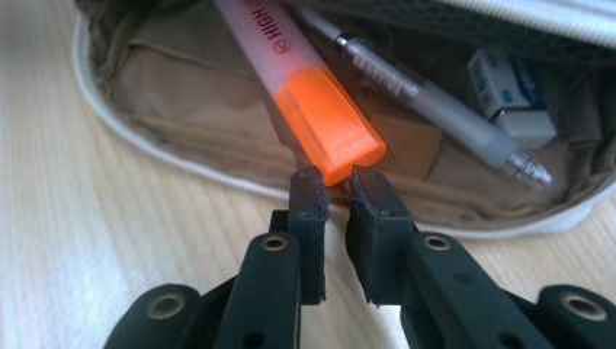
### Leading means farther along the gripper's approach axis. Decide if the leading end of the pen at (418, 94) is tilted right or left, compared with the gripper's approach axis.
Left.

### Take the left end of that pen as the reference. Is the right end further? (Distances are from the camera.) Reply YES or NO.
NO

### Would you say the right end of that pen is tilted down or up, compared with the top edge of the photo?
Down.

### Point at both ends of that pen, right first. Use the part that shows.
(550, 186) and (299, 12)

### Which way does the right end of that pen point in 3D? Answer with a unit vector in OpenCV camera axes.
[0.72, 0.64, -0.29]

